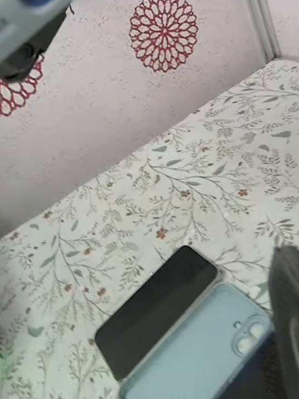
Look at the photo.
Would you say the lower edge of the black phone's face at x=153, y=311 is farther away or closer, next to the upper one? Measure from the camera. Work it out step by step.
Normal (right, down, forward): (-0.39, -0.74, -0.55)
Result: closer
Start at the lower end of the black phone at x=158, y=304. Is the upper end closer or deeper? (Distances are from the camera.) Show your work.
Ends: upper x=205, y=252; lower x=106, y=363
Axis, lower to upper (right, down, forward): (0.74, -0.61, 0.30)
Result: deeper
